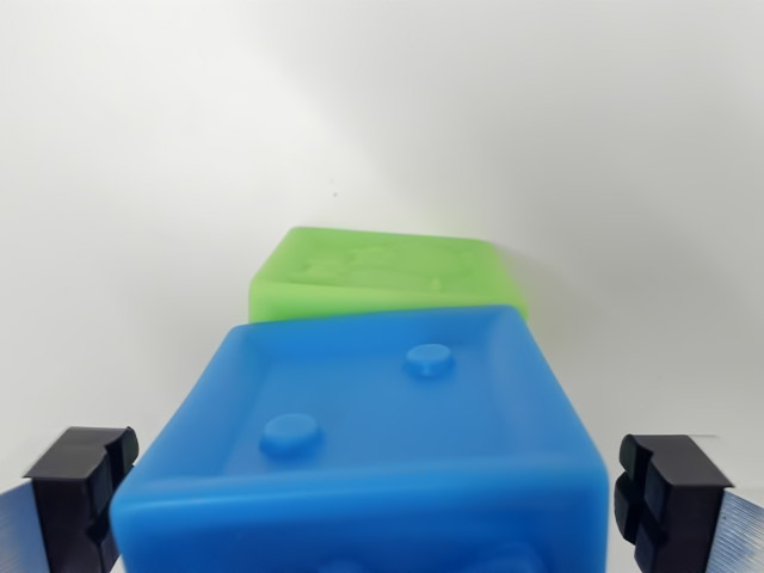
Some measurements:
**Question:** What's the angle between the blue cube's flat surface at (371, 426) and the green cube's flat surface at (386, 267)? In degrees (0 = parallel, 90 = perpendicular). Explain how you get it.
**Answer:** Normal (right, down, forward): x=-0.07, y=-0.95, z=-0.30
Other normal: x=0.08, y=-0.94, z=-0.33
Result: 9 degrees.

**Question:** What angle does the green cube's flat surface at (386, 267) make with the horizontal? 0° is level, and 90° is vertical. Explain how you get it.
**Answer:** Normal (right, down, forward): x=0.08, y=-0.94, z=-0.33
Up: x=-0.02, y=0.28, z=-0.96
Result: 87 degrees.

